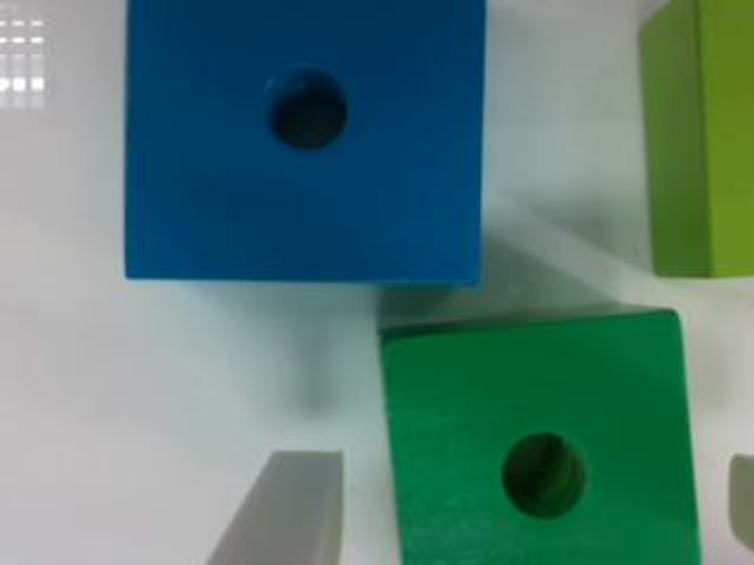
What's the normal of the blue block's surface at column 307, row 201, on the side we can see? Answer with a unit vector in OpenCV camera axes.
(0.02, 0.01, -1.00)

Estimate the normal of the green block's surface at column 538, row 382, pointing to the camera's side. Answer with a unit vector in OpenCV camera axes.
(0.01, 0.04, -1.00)

